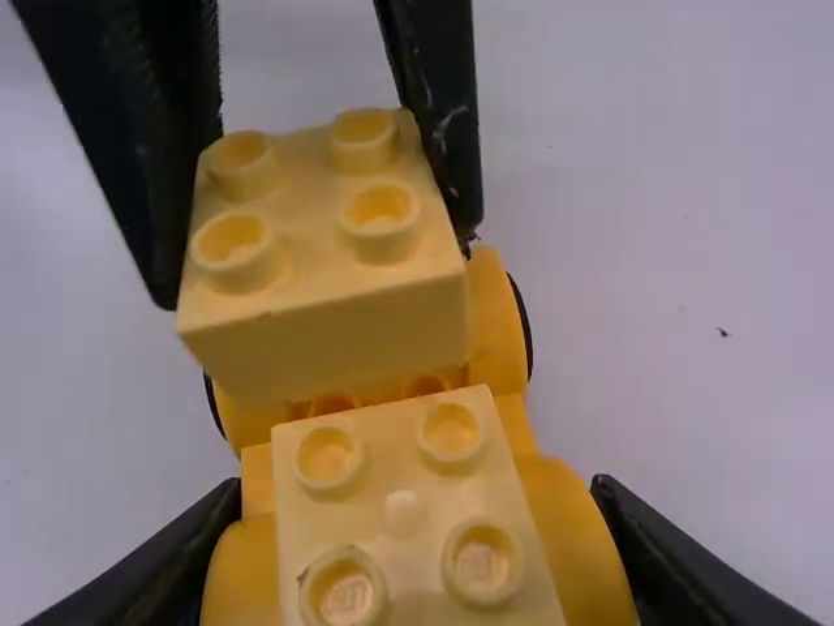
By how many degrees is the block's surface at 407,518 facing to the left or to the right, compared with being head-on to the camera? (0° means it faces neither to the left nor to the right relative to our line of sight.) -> Left by 3 degrees
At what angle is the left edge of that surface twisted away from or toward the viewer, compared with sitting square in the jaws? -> Away by 1 degree
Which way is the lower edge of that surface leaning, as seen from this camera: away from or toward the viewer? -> Toward
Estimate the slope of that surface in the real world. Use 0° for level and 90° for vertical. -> 1 degree
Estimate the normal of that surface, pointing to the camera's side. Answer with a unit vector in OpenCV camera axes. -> (-0.03, -0.60, -0.80)
